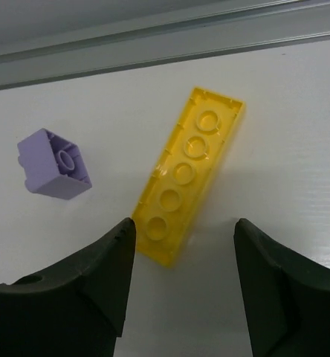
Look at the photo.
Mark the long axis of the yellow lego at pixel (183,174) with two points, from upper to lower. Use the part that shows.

(220,92) and (145,256)

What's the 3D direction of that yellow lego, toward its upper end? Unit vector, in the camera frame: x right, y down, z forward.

x=0.42, y=-0.90, z=0.09

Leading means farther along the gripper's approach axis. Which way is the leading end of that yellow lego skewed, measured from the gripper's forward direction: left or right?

right

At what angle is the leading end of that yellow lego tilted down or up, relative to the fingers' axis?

35° up

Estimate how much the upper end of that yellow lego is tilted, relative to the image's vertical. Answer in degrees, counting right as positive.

25

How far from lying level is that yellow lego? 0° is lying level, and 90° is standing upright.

0°

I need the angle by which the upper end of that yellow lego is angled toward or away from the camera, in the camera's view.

8° away from the camera

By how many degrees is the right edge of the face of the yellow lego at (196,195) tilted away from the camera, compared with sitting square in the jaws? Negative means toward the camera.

-14

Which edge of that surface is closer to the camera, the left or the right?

the right edge

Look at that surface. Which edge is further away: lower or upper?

the upper edge

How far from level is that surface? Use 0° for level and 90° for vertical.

1°

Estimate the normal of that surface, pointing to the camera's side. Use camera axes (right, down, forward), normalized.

x=-0.32, y=-0.24, z=-0.92

